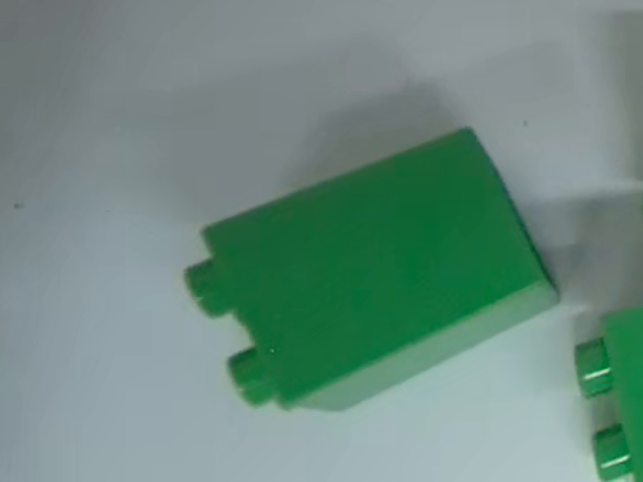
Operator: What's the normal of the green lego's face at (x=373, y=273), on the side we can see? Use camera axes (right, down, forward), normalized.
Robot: (-0.23, -0.16, -0.96)
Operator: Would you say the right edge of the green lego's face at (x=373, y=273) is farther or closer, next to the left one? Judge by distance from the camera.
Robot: Closer
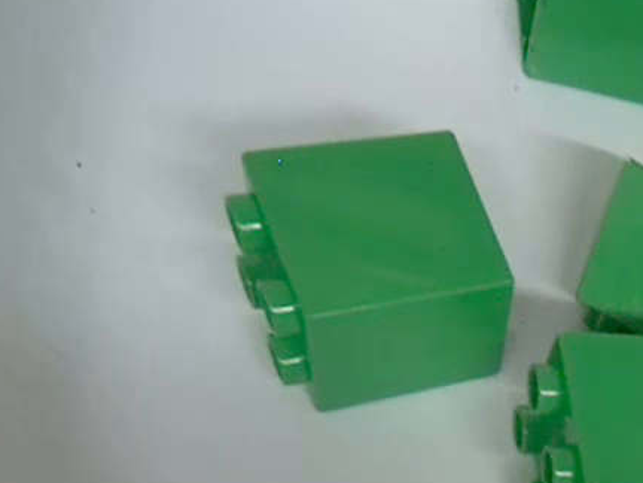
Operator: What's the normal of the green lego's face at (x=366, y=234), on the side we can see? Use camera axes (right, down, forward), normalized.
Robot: (0.00, -0.56, -0.83)
